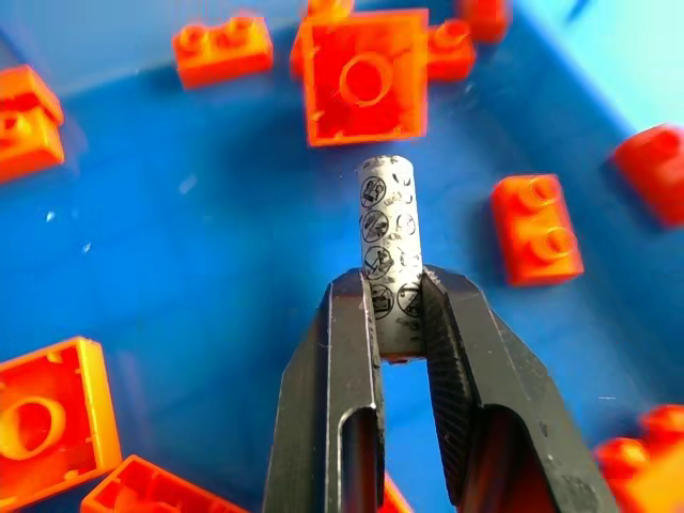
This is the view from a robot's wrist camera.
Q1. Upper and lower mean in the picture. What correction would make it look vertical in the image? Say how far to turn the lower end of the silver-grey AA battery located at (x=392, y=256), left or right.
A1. Turn it left by 6°

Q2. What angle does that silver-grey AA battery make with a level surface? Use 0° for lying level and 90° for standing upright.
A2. 3°

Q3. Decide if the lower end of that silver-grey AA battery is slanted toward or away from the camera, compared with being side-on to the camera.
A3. Toward

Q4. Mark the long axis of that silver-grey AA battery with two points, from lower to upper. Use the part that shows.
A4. (x=402, y=357) and (x=382, y=156)

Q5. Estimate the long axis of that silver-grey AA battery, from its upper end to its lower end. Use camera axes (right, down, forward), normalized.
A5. [0.04, 0.92, -0.38]

